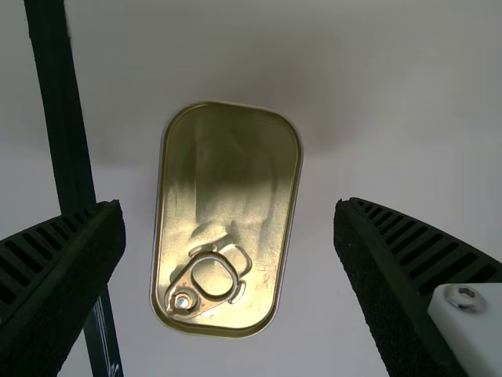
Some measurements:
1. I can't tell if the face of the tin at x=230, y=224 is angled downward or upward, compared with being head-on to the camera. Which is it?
Down
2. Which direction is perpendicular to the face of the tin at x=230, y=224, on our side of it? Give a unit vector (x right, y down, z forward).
x=0.03, y=0.20, z=-0.98
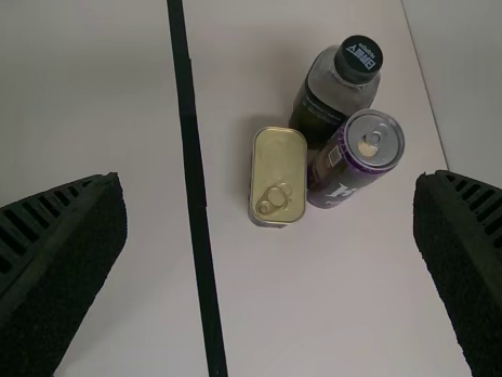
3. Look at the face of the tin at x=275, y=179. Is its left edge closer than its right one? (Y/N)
Y
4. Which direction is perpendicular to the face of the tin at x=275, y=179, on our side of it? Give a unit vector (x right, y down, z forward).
x=0.08, y=-0.21, z=-0.97
